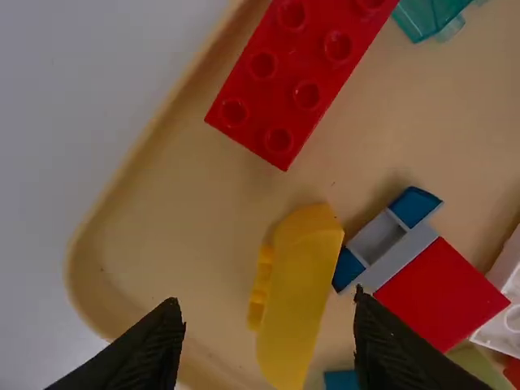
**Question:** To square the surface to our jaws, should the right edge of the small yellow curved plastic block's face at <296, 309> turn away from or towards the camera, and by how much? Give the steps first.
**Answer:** Normal (right, down, forward): [-0.11, 0.21, -0.97]
Line between the fingertips: [1.00, -0.01, -0.03]
Result: turn it 5° away from the camera

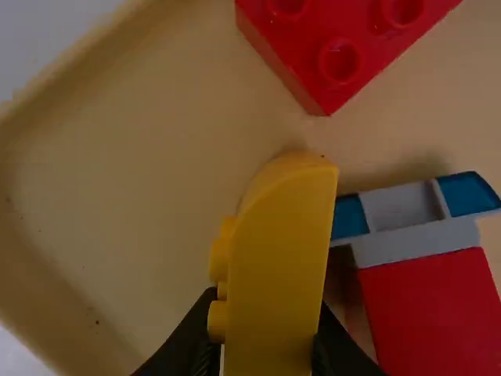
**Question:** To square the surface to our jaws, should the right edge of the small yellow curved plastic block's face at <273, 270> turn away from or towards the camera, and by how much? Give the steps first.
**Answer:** Normal (right, down, forward): [-0.05, 0.11, -0.99]
Line between the fingertips: [1.00, -0.01, -0.03]
Result: turn it 2° away from the camera

